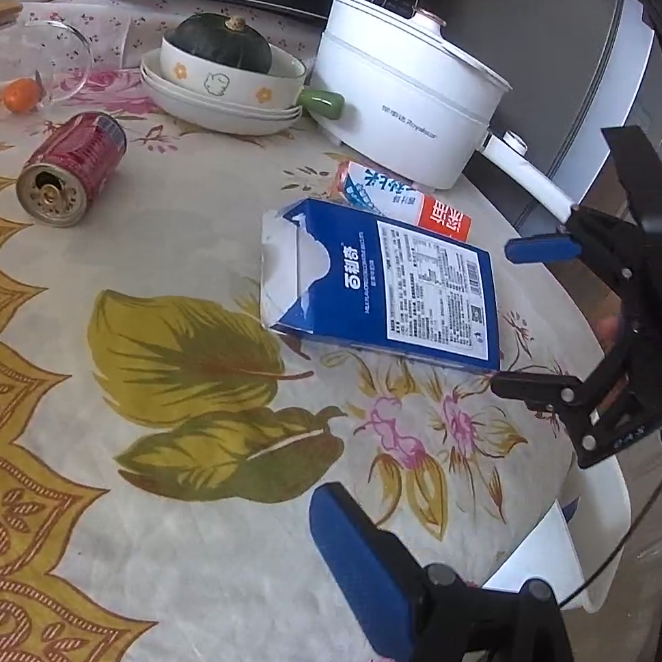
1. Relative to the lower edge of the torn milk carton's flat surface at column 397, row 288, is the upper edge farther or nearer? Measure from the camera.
Farther
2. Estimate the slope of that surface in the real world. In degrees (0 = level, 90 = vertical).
22 deg
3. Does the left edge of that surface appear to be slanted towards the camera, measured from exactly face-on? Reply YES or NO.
YES
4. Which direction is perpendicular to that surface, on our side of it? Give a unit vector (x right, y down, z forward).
(0.43, -0.27, -0.86)
